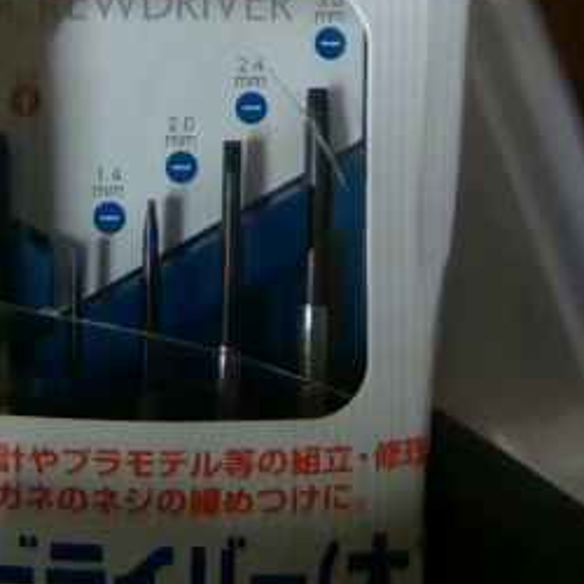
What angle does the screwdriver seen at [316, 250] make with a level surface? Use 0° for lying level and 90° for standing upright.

14°

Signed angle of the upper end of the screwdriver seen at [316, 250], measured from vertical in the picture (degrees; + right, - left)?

1

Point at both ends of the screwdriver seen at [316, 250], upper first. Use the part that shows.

[319, 89] and [312, 415]

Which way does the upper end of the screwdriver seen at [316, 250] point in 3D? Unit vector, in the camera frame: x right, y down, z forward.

(0.03, -1.00, -0.03)

